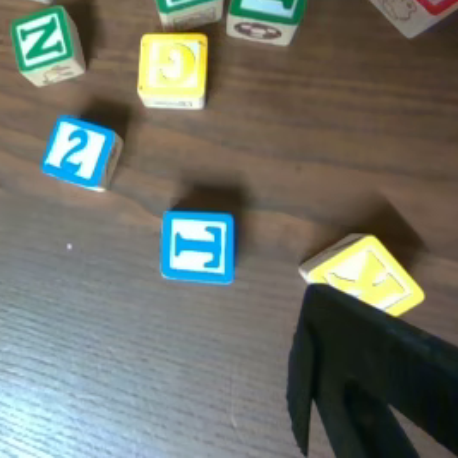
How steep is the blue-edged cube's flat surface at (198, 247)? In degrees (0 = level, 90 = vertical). 1°.
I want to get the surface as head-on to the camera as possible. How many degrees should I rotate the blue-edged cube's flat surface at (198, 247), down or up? Turn it 2° up.
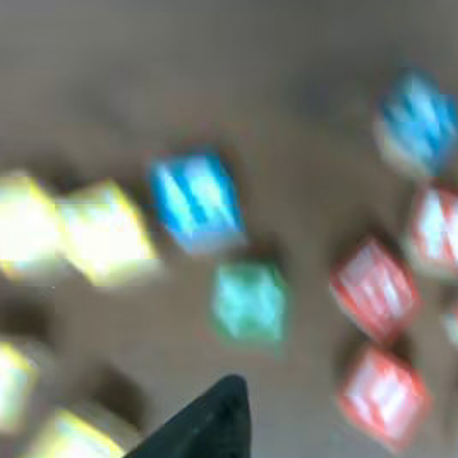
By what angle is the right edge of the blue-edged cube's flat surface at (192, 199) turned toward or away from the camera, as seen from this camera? 10° toward the camera.
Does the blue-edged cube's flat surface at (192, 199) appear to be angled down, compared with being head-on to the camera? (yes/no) No.
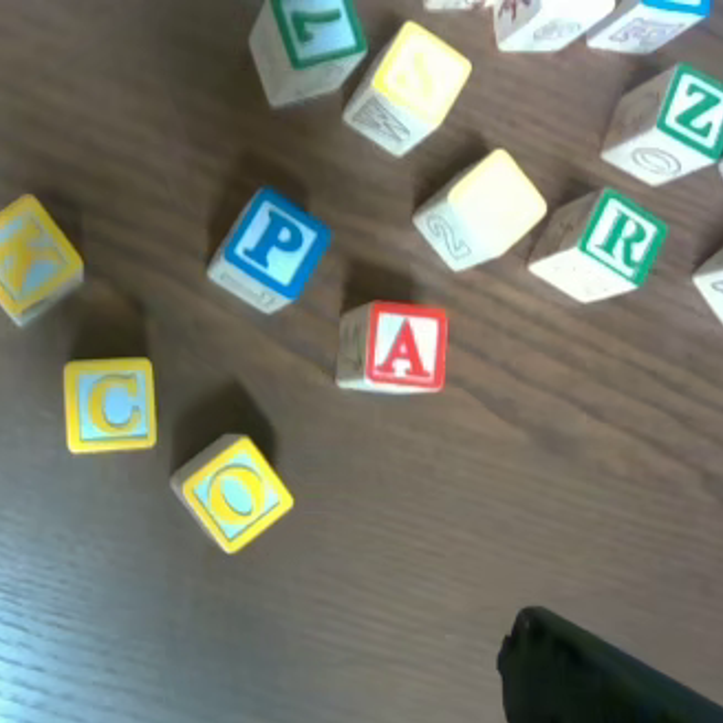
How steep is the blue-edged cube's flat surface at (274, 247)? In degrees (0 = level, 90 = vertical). 1°.
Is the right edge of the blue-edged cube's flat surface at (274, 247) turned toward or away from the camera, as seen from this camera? Away from the camera.
